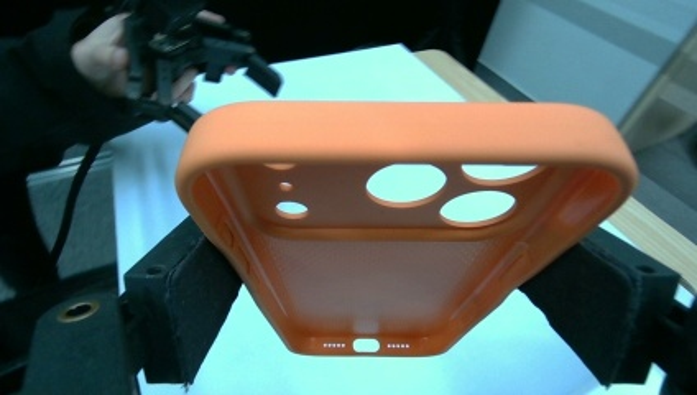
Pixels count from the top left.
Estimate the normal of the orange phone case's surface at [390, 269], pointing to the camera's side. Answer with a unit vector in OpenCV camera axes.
(-0.01, 0.81, -0.59)
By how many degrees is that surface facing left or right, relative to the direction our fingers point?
1 degree left.
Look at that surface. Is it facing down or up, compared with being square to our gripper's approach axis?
Down.
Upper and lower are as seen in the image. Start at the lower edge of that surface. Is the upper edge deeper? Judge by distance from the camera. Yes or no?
No.
